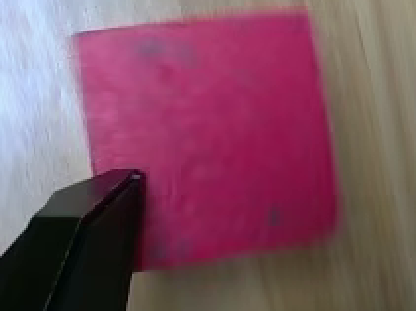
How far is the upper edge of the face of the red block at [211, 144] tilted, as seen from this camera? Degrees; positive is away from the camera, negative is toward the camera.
1
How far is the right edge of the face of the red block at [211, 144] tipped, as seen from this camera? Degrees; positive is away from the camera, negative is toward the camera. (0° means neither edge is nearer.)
5
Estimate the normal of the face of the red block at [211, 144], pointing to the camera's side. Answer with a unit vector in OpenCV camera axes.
[0.09, -0.01, -1.00]
